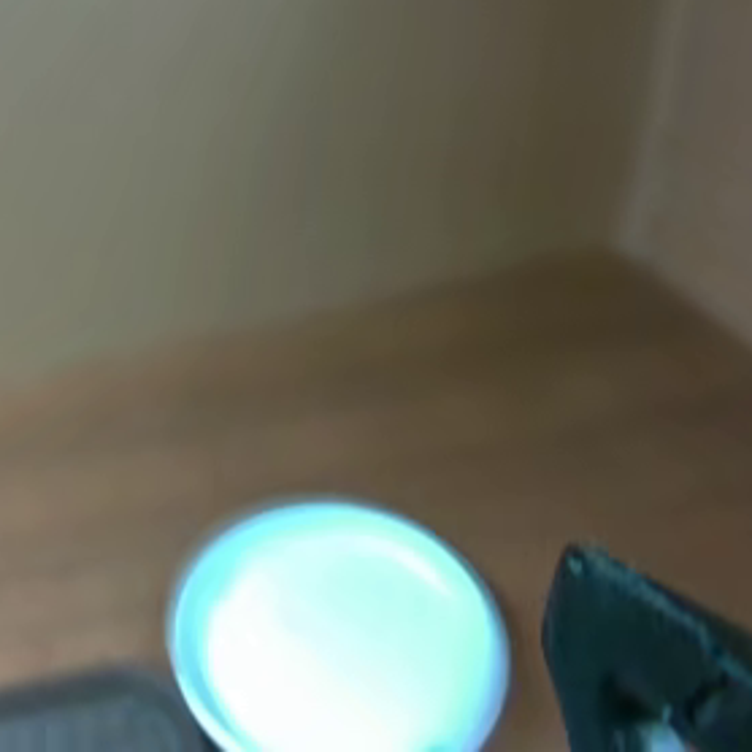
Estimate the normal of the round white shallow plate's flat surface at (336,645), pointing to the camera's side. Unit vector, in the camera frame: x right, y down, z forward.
[0.02, -0.75, -0.66]

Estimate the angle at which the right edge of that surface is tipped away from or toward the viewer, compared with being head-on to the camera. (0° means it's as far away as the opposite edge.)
0°

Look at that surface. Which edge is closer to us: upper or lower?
Lower

